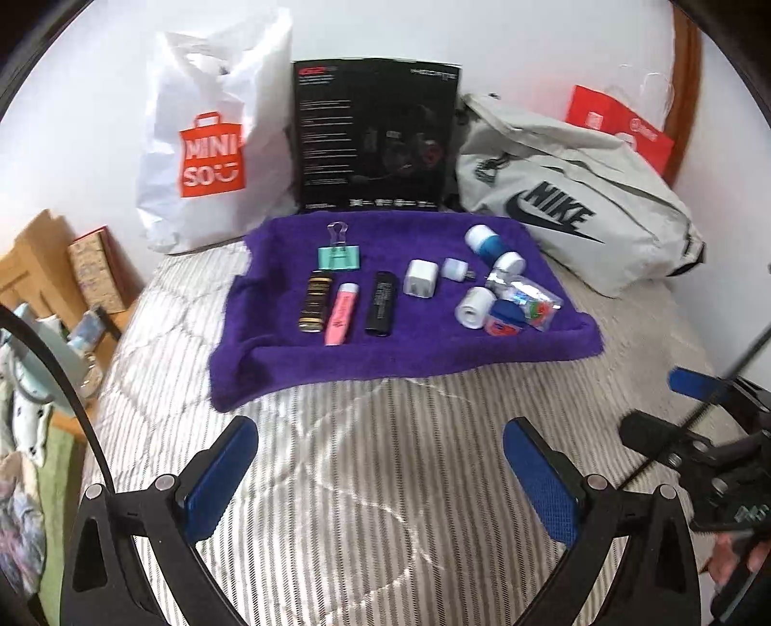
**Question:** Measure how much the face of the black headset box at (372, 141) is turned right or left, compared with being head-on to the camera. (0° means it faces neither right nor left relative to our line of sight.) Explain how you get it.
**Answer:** Normal (right, down, forward): [0.10, 0.74, -0.67]
Result: right by 4 degrees

